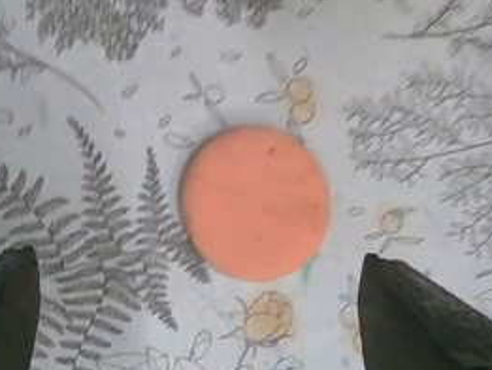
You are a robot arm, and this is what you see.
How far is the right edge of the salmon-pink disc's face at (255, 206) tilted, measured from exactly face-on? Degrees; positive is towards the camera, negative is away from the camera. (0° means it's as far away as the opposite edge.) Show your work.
Normal (right, down, forward): x=0.29, y=-0.06, z=-0.96
Result: -17
